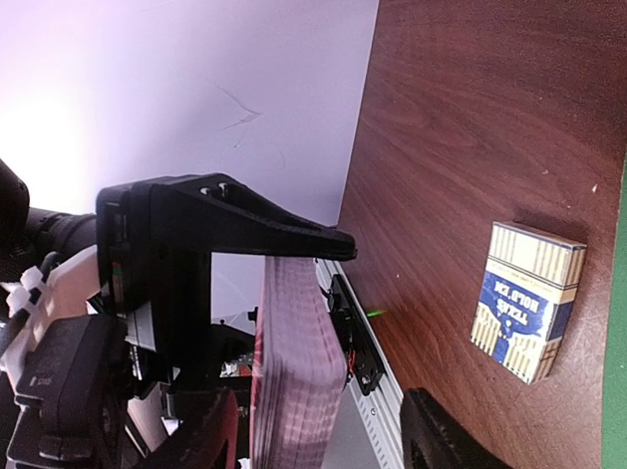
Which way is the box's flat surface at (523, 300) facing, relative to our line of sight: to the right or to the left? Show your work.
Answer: Normal (right, down, forward): [-0.96, 0.01, -0.27]
Result: left
